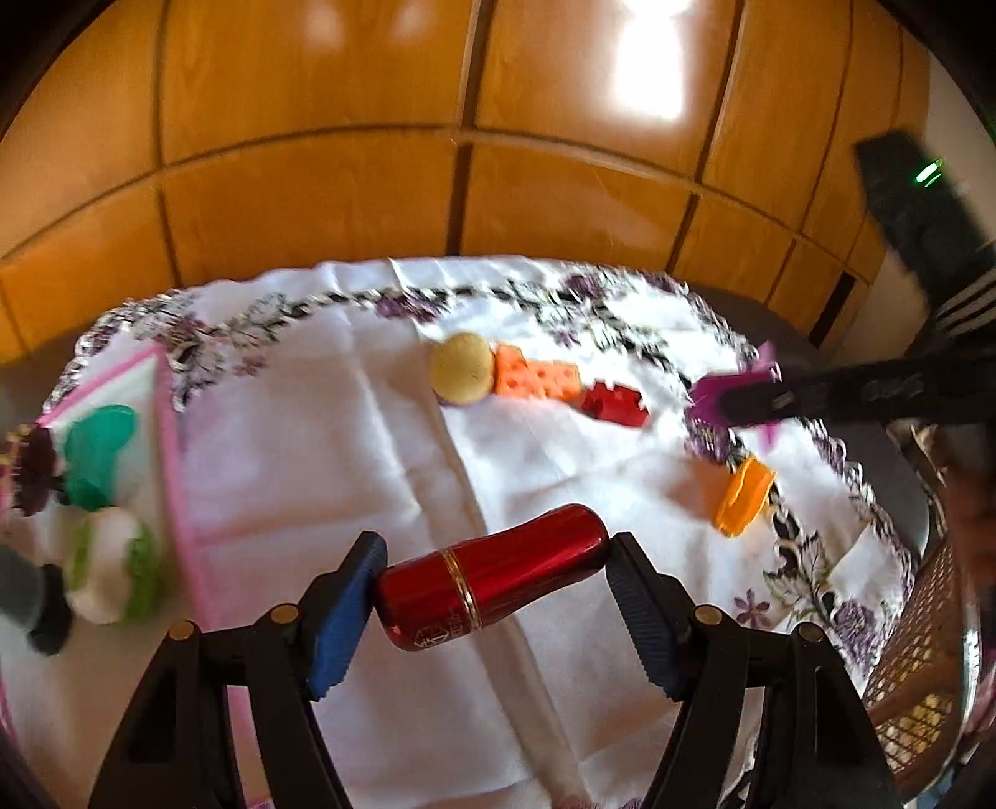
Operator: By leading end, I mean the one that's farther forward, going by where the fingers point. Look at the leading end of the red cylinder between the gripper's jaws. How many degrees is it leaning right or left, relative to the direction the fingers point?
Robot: 64° right
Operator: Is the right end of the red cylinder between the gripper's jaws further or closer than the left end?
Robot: further
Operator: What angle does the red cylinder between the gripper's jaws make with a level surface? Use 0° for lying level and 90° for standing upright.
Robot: 2°
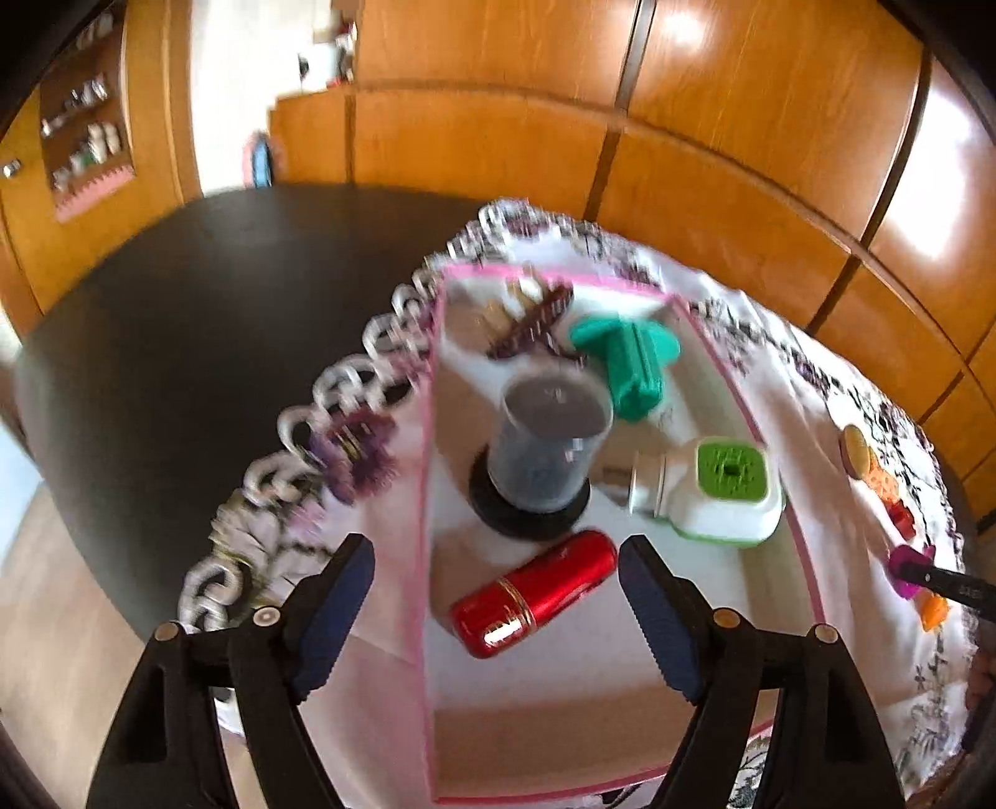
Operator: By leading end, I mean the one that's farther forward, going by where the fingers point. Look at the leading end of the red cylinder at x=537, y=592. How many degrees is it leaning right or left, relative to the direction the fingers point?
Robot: 58° right
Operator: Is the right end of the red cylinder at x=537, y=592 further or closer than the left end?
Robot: further
